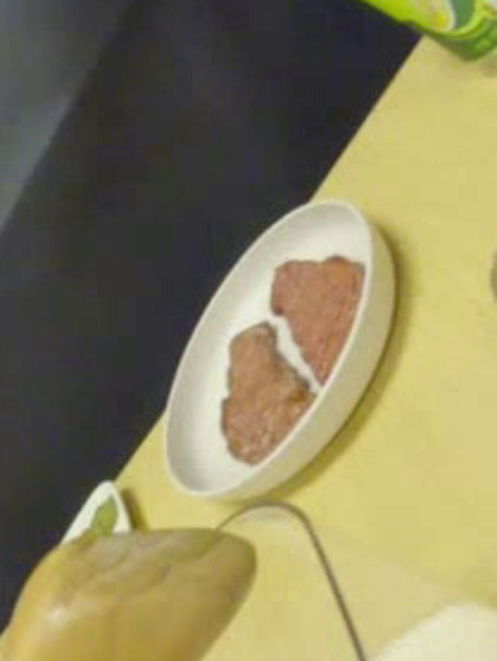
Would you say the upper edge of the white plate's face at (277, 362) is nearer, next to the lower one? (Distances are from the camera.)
No.
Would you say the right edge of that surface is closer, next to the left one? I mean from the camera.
Yes.
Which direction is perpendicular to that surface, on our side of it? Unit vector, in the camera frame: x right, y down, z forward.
[-0.78, -0.42, -0.47]
